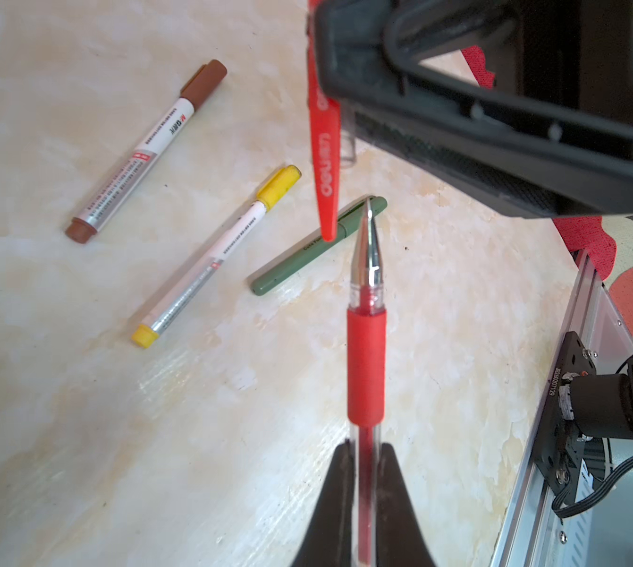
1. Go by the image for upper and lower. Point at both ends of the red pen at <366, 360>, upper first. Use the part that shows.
<367, 199> and <364, 566>
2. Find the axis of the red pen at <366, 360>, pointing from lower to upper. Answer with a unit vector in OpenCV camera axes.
[-0.02, -0.99, -0.16]
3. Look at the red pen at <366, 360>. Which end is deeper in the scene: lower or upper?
Lower.
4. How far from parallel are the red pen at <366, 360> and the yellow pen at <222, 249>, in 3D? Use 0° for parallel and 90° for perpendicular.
50°.
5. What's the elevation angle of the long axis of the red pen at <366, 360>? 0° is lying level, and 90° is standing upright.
23°.
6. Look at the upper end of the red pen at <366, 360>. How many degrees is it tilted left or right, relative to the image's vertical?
0°.
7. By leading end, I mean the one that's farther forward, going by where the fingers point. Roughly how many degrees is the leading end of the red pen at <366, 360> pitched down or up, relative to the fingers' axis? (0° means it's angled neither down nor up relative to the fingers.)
Up by 72°.
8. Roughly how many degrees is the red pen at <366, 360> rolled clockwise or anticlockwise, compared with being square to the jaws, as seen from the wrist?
0°.
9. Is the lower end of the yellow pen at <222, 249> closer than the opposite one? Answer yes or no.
Yes.
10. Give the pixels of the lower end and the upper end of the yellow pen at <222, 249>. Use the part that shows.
<137, 343> and <296, 167>
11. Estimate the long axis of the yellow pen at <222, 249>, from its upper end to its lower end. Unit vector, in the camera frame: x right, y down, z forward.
[-0.49, 0.74, -0.47]
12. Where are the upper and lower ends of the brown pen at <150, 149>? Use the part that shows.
<221, 63> and <75, 241>
